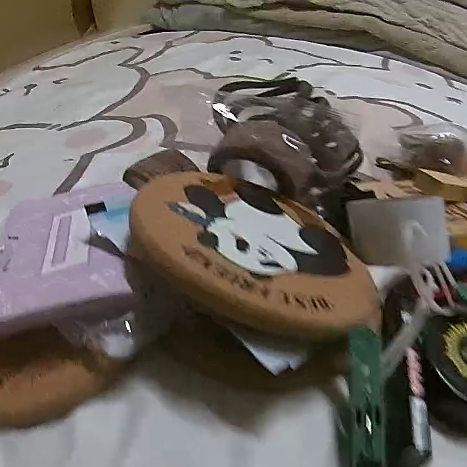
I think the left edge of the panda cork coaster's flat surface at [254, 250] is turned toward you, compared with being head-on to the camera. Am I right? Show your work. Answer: Normal (right, down, forward): [0.37, -0.81, -0.45]
Result: yes
